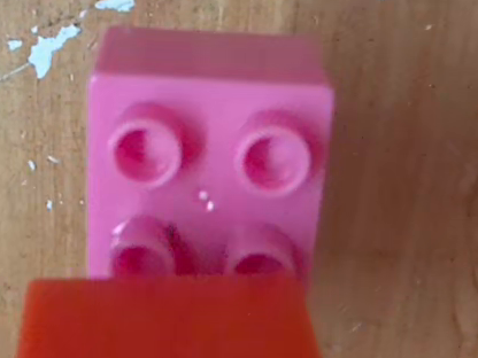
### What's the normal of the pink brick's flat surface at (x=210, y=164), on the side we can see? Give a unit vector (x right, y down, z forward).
(0.10, 0.29, -0.95)

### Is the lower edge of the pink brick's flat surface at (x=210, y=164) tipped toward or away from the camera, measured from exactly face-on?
away

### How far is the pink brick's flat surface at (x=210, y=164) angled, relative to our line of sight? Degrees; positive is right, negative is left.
4

